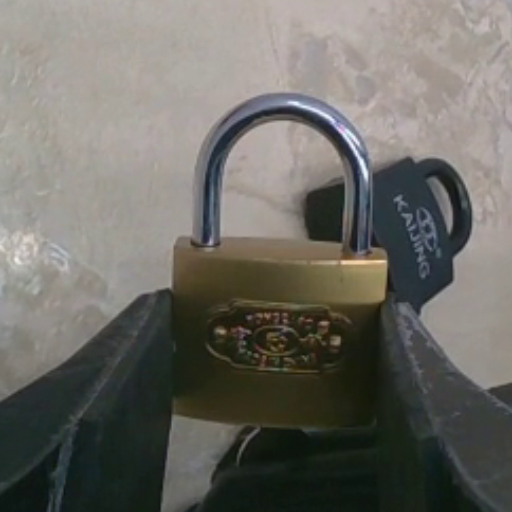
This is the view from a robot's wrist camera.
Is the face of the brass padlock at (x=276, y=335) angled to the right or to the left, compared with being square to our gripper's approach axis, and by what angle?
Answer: to the left by 4 deg
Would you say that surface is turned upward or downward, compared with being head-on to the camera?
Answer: downward
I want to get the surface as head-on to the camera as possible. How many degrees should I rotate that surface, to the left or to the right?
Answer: turn it to the right by 6 deg
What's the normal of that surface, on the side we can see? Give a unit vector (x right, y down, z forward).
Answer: x=-0.12, y=0.25, z=-0.96
